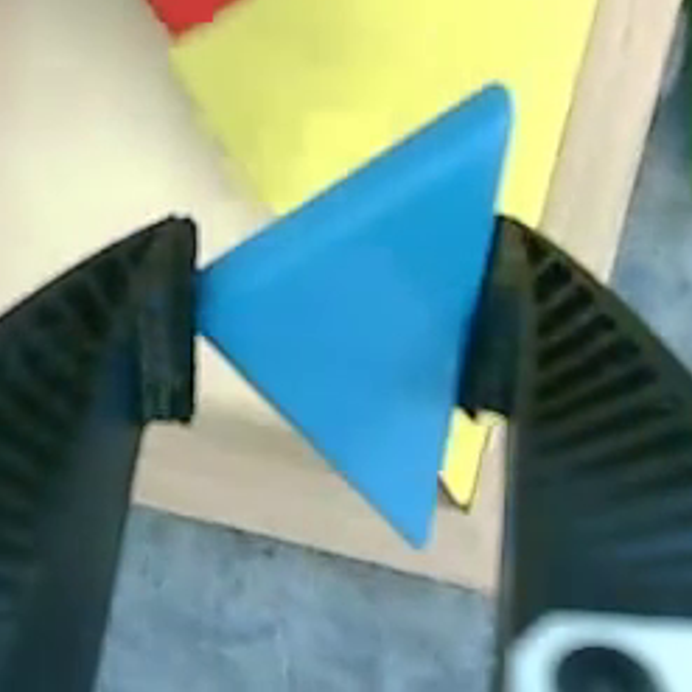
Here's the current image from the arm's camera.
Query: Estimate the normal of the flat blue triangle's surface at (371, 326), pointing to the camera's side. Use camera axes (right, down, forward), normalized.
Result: (0.15, 0.57, -0.81)
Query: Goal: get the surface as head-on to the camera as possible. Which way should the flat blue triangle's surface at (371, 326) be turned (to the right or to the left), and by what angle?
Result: Turn it 12 deg left
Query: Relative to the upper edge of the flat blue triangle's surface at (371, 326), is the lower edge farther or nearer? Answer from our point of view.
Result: Farther
